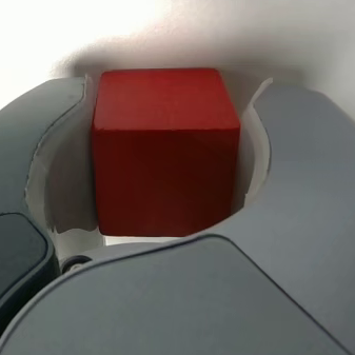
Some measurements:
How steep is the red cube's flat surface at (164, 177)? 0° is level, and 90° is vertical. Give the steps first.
Normal (right, down, forward): [0.08, 0.56, -0.82]
Up: [0.06, 0.62, -0.78]
Result: 4 deg
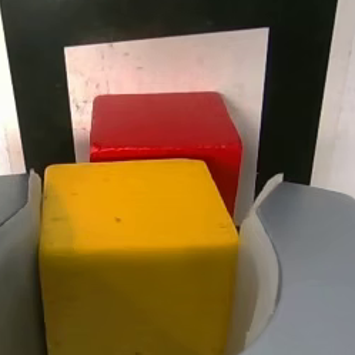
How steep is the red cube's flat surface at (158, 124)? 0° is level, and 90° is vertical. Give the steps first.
Normal (right, down, forward): [0.03, -0.87, -0.50]
Up: [0.09, 0.48, -0.87]
Result: 89 deg
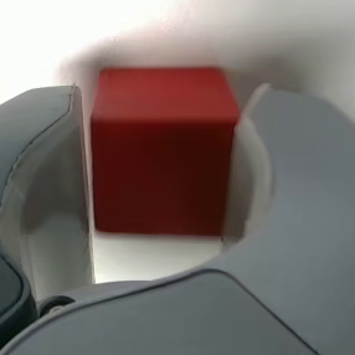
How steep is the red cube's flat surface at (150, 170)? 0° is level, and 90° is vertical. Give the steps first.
Normal (right, down, forward): [0.00, 0.40, -0.92]
Up: [0.05, 0.54, -0.84]
Result: 10 deg
